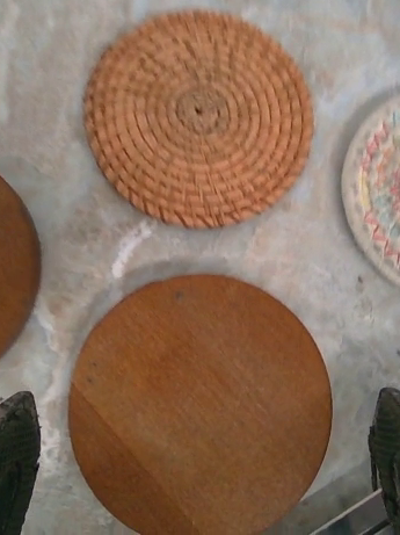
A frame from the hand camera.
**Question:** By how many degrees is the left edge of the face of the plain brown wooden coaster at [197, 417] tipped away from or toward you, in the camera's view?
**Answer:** Toward by 5°.

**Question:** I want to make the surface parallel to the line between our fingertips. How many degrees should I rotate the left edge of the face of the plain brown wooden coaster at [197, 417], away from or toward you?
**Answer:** Turn it away from me by 6°.

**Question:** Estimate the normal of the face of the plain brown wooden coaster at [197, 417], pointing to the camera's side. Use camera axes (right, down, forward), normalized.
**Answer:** x=0.09, y=-0.14, z=-0.99

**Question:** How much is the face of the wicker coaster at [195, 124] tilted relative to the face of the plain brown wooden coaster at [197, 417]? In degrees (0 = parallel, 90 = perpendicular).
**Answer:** 0°.

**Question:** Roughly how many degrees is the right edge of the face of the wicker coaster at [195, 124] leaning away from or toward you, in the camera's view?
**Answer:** Away by 6°.

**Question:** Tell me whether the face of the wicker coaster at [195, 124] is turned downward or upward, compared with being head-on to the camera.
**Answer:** Up.

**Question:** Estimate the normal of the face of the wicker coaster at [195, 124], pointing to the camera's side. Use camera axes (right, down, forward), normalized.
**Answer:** x=0.10, y=-0.14, z=-0.99

